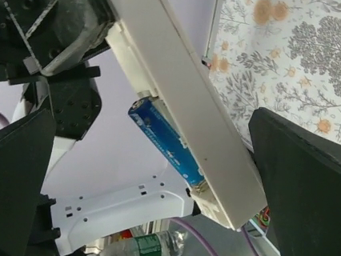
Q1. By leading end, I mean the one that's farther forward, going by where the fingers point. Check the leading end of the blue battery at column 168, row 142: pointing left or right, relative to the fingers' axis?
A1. Left

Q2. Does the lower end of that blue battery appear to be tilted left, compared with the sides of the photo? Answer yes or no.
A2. No

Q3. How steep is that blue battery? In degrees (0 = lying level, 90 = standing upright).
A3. 35 degrees

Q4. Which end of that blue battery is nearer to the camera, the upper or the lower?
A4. Upper

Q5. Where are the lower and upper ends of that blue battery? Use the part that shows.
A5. column 201, row 185 and column 136, row 101

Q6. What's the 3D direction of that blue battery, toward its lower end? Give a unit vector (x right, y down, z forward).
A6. [0.60, 0.77, 0.22]

